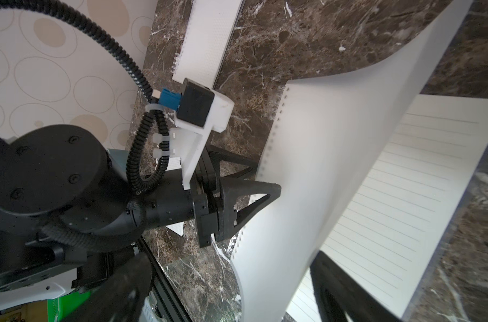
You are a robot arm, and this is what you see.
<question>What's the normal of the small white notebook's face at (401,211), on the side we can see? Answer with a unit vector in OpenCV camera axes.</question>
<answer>(-0.58, -0.08, -0.81)</answer>
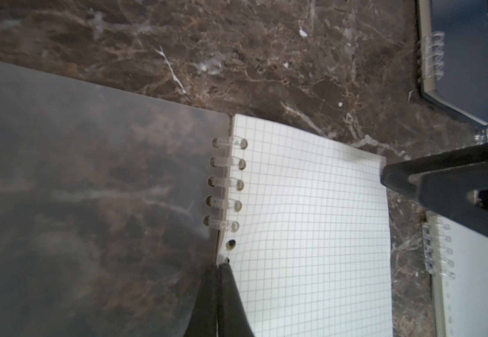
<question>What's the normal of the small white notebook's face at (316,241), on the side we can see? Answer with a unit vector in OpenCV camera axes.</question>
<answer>(0.48, -0.07, -0.87)</answer>
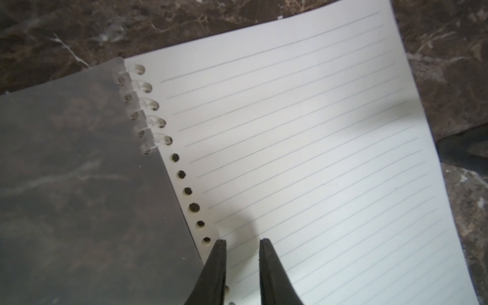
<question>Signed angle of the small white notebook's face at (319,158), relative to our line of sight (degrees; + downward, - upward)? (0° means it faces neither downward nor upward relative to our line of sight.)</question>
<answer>-1</answer>
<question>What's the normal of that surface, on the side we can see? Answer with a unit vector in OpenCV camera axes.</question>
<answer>(0.17, -0.05, -0.98)</answer>
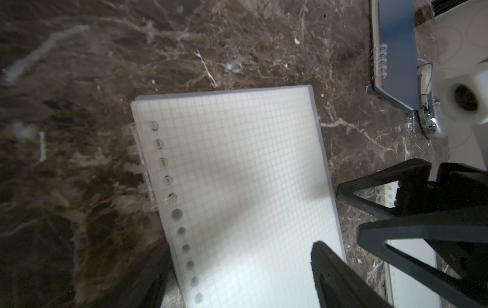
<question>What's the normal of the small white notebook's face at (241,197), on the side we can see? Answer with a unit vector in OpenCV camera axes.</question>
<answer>(0.52, -0.07, -0.85)</answer>
